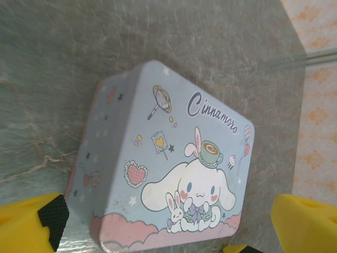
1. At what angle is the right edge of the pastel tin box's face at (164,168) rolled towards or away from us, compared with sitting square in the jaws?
43 deg away from us
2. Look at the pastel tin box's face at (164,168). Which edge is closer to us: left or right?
The left edge
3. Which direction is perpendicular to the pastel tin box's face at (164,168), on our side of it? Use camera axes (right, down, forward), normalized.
[0.68, 0.04, -0.73]
